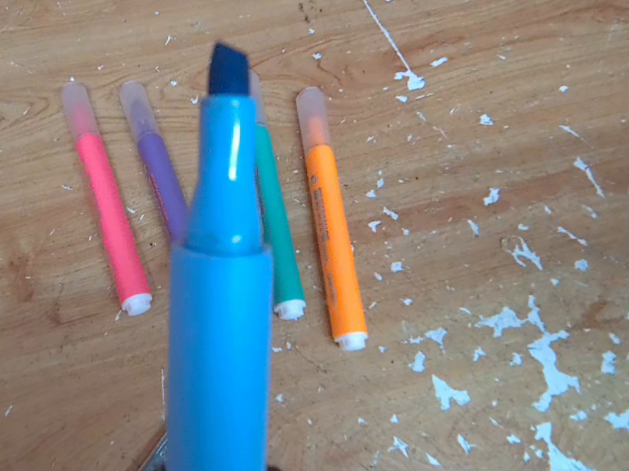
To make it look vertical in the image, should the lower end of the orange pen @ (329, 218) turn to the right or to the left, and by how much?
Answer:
turn it 10 deg to the left
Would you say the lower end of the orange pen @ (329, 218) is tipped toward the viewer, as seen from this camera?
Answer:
yep
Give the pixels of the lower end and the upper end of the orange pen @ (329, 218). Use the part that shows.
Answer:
(352, 350) and (307, 88)
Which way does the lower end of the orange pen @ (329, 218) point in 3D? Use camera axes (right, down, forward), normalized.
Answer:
(0.15, 0.93, -0.35)
